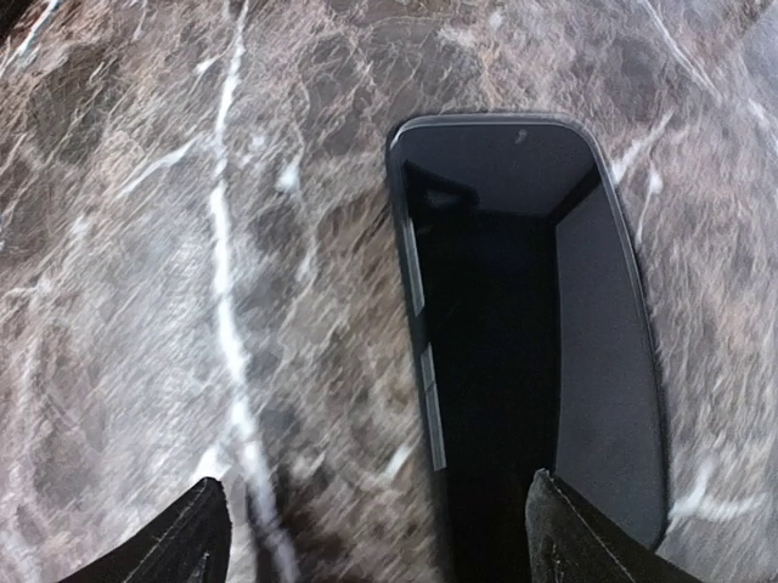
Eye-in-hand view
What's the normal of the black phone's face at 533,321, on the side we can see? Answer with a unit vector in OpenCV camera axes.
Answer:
(0.00, -0.25, -0.97)
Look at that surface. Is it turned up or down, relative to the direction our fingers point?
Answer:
up
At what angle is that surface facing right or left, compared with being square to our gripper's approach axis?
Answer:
2° left
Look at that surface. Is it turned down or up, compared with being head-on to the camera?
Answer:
up
